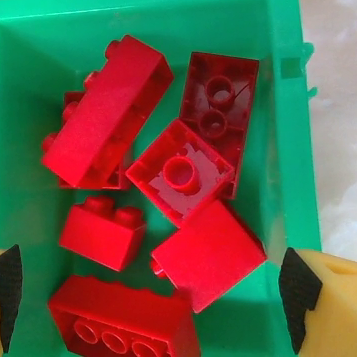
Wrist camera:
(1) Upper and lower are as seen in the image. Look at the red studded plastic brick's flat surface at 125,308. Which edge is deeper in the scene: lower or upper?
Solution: The upper edge.
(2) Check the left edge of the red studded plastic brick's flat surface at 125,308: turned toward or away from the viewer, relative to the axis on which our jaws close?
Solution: Away from the viewer.
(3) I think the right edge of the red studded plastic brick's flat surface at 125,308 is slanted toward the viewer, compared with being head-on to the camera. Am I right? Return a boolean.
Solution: True
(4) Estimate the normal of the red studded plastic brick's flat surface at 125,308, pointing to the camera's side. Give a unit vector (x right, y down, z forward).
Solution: (-0.16, -0.85, -0.50)
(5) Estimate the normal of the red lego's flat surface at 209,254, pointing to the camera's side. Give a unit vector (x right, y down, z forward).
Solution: (-0.15, 0.04, -0.99)
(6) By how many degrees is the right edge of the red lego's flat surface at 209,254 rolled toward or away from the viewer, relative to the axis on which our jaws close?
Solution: 13 degrees toward the viewer.
